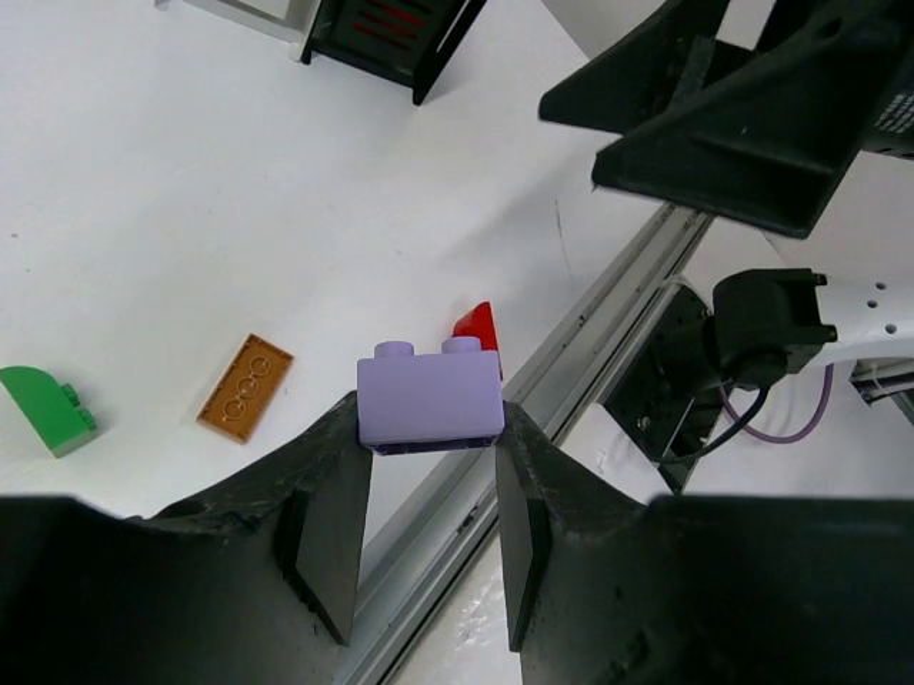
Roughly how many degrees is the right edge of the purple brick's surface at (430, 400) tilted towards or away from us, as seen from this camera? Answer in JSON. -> {"direction": "towards", "degrees": 3}
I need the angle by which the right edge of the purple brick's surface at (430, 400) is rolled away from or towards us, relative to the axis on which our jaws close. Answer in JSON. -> {"direction": "none", "degrees": 0}
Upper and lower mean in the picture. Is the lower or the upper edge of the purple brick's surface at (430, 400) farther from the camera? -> upper
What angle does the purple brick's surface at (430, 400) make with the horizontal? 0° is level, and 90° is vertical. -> 29 degrees
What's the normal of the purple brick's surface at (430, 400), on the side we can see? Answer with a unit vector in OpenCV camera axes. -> [-0.01, -0.31, -0.95]
